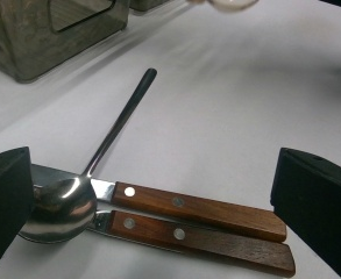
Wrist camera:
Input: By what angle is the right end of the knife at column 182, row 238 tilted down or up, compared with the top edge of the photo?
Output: 13 degrees down
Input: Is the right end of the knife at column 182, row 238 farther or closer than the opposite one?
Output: farther
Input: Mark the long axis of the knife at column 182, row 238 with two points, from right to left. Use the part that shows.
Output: column 294, row 264 and column 90, row 217
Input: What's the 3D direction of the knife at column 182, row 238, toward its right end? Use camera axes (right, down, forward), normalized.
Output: [0.97, 0.22, 0.12]
